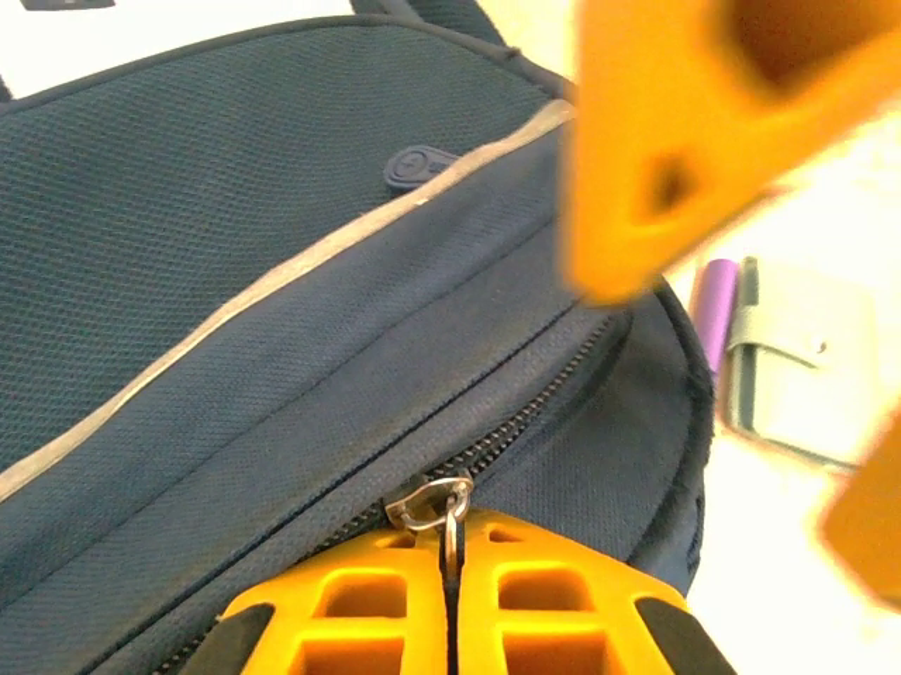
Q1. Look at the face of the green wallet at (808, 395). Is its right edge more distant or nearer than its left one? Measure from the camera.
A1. more distant

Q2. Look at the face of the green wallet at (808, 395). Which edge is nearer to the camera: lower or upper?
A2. lower

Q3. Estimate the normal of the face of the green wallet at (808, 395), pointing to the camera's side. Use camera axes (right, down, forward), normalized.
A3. [0.33, -0.33, -0.88]

